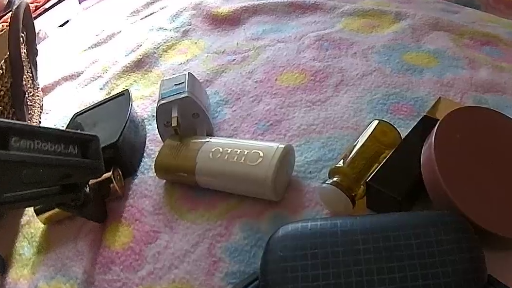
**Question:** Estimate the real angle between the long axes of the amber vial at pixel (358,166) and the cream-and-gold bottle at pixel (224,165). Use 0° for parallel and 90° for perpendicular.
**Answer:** 75 degrees

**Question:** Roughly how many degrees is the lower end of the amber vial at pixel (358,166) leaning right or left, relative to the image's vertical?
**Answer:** 35 degrees left

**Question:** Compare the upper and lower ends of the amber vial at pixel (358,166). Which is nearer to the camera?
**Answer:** the lower end

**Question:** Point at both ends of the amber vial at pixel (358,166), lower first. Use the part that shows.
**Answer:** (327,209) and (389,122)

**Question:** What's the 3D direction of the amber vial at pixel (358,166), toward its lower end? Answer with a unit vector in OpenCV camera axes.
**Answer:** [-0.62, 0.69, -0.38]

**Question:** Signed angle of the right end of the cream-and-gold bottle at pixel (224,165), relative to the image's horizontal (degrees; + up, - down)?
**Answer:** -9

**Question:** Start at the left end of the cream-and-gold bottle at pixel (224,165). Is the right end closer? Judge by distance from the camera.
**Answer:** yep

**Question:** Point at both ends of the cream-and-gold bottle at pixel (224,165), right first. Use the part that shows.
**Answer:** (292,176) and (156,154)

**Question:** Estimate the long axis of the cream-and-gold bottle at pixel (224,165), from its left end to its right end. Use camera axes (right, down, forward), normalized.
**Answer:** [0.86, 0.11, -0.50]

